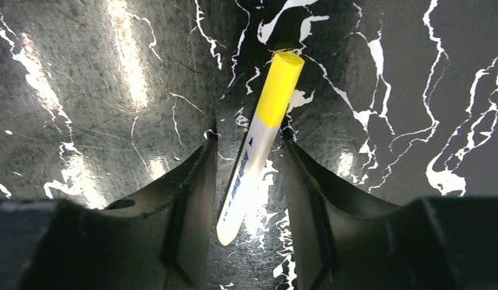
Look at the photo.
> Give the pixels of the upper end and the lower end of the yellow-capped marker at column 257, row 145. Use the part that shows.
column 291, row 53 and column 221, row 244
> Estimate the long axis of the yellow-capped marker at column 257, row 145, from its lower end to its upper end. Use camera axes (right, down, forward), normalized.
(0.25, -0.74, -0.62)
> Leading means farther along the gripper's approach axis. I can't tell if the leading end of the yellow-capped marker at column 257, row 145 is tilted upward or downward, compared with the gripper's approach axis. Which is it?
Up
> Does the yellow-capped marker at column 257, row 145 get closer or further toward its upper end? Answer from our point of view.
Closer
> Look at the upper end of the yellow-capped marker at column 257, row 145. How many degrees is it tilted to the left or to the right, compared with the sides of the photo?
Right by 20°
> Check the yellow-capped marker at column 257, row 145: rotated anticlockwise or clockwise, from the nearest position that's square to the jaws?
Clockwise
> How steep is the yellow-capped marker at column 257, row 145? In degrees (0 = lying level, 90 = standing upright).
0°
